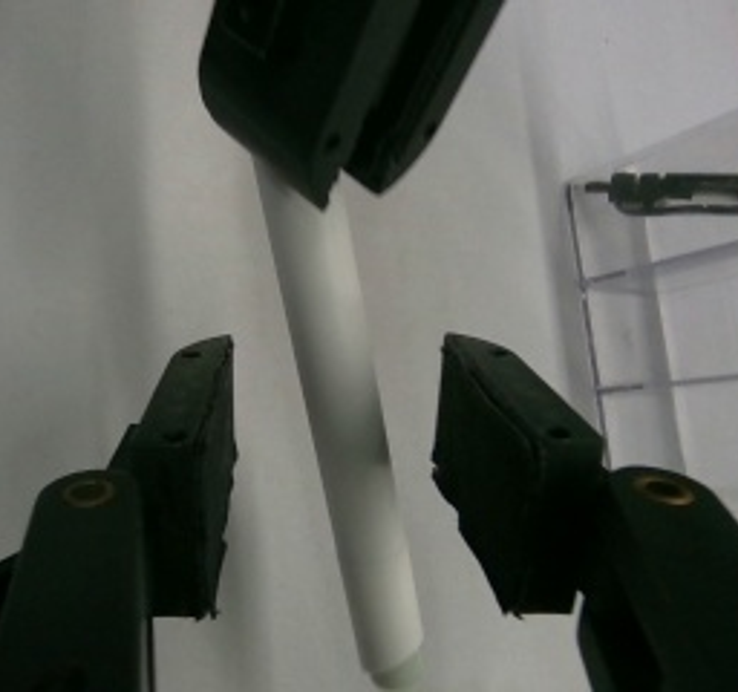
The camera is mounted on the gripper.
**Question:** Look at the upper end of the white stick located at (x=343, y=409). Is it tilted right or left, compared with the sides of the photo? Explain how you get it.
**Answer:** Ends: upper (x=296, y=154); lower (x=395, y=689)
Result: left

